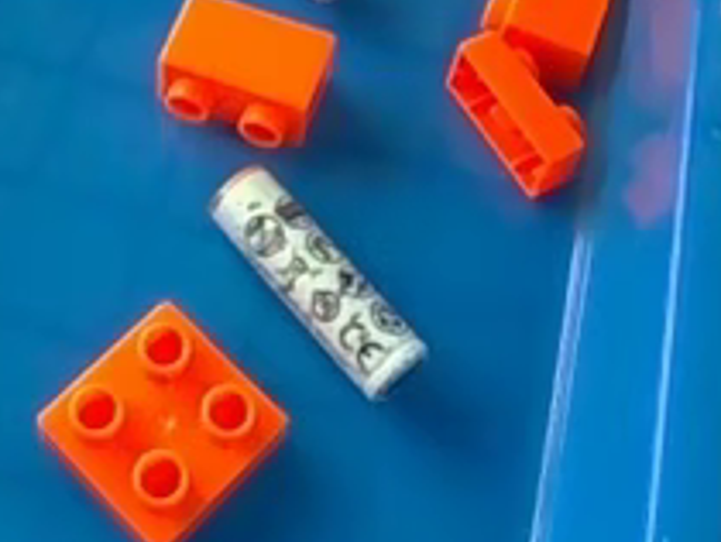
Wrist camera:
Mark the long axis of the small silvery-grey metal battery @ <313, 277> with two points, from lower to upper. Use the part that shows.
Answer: <400, 376> and <229, 181>
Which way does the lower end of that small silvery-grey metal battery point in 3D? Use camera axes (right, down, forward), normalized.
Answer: x=0.65, y=0.72, z=-0.24
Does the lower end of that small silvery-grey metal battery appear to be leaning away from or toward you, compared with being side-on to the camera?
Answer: Toward.
